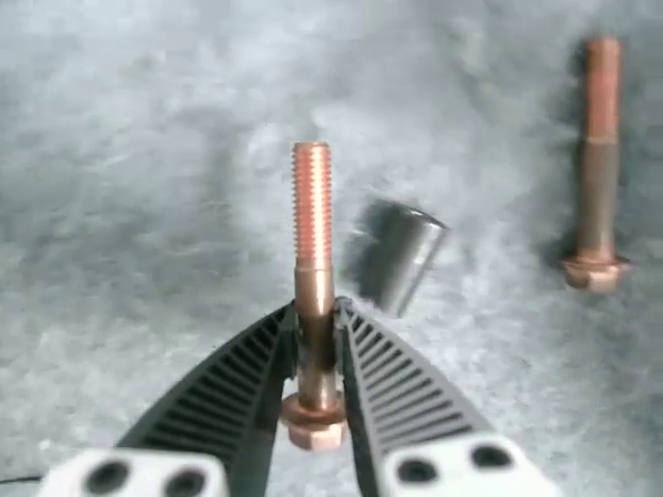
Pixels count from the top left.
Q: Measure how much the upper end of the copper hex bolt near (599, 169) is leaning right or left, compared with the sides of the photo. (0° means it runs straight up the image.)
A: Right by 3°.
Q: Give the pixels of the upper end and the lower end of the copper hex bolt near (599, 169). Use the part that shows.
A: (604, 38) and (592, 292)
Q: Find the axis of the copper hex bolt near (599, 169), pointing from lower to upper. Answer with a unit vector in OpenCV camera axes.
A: [-0.09, -0.97, -0.24]
